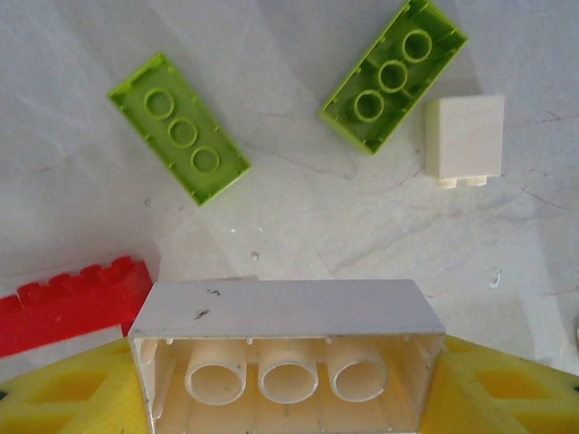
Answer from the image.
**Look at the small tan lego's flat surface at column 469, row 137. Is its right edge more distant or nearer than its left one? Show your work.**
Normal (right, down, forward): x=0.10, y=0.20, z=-0.98
Result: more distant

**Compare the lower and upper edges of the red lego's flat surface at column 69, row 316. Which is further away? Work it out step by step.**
Normal (right, down, forward): x=0.10, y=0.18, z=-0.98
Result: lower

